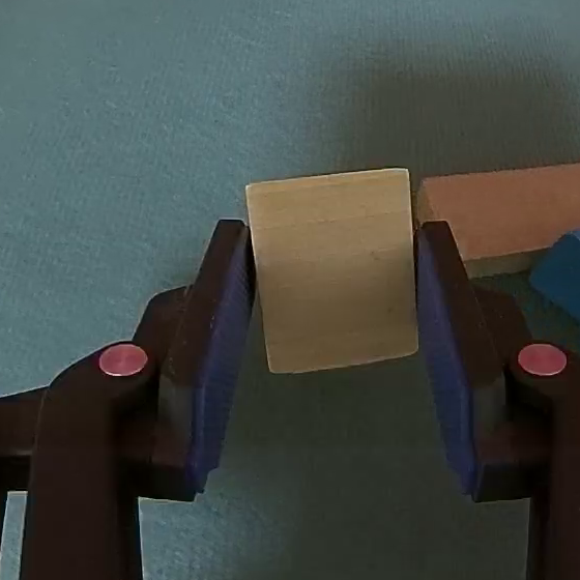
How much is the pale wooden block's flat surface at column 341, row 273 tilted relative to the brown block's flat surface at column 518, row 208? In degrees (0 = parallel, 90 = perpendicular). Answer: 48°
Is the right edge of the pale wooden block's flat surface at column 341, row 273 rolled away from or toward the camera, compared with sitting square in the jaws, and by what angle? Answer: 5° away
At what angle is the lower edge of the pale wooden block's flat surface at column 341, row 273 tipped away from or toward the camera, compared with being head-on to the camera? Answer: 22° away
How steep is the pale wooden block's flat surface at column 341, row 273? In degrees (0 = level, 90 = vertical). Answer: 49°
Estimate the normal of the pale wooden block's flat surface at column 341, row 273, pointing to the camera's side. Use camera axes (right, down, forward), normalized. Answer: x=0.02, y=0.40, z=-0.92
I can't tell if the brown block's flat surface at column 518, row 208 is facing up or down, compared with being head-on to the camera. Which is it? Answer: up
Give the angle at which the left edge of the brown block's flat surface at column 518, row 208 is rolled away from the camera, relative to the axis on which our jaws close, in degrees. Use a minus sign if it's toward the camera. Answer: -6
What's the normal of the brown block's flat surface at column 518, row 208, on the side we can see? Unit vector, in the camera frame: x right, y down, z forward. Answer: x=0.05, y=-0.42, z=-0.91
